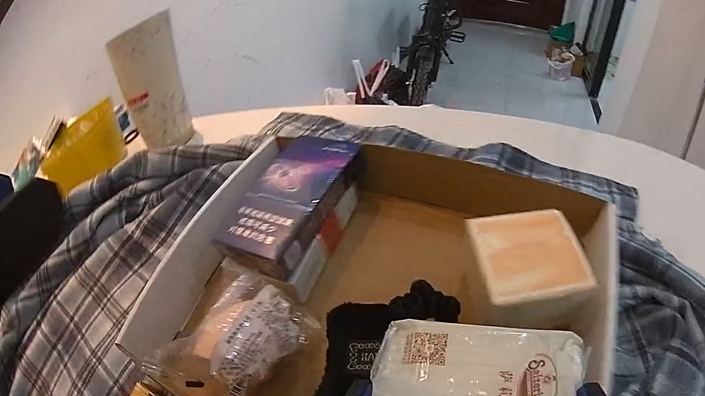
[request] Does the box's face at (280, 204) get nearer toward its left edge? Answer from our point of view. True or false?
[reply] false
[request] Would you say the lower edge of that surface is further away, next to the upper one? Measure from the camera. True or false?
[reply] false
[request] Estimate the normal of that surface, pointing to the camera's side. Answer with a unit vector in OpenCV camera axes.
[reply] (-0.13, -0.71, -0.69)
